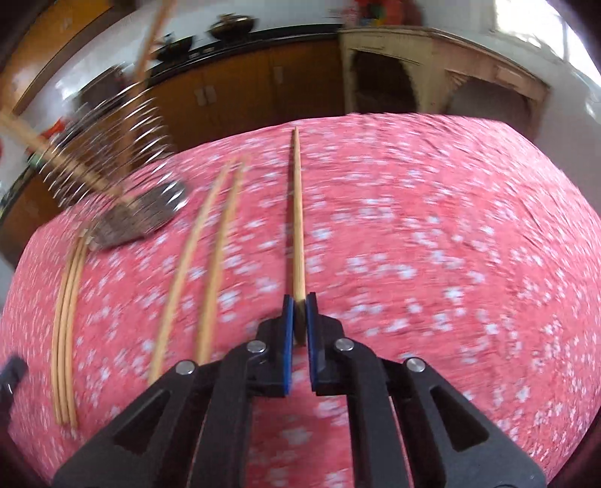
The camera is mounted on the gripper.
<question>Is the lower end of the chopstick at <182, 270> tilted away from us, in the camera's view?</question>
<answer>no</answer>
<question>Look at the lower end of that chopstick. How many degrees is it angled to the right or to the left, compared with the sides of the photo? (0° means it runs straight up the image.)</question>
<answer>left by 19°</answer>
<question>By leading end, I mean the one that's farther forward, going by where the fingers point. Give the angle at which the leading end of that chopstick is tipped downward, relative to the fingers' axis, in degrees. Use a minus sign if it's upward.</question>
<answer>-37</answer>
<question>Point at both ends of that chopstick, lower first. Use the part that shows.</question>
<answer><153, 385> and <229, 159></answer>
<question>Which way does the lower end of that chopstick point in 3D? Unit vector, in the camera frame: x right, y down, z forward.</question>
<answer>x=-0.04, y=0.78, z=-0.62</answer>
